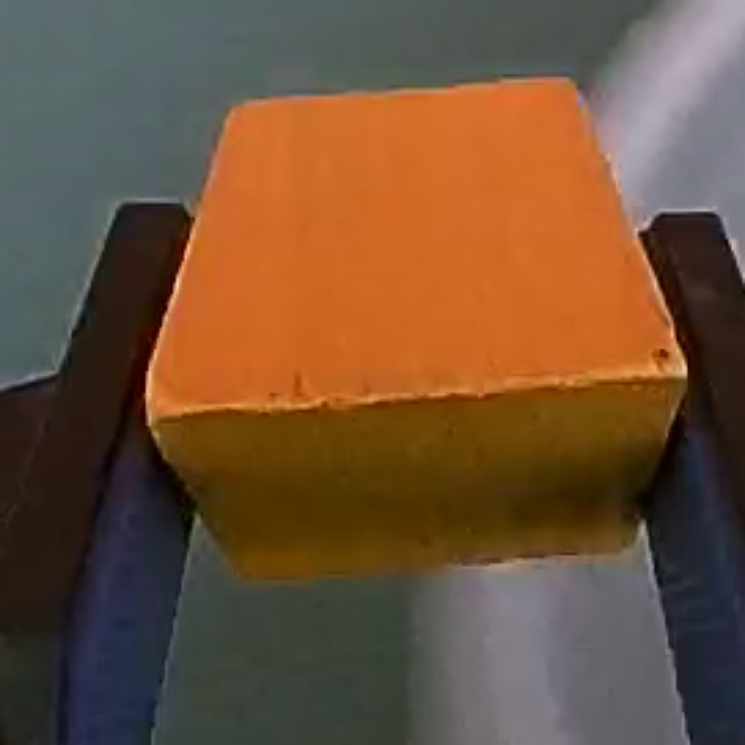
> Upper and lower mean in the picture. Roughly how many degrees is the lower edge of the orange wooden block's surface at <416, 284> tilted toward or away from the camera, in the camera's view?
toward by 60°
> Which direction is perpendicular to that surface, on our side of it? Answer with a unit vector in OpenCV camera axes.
(-0.06, -0.84, -0.54)
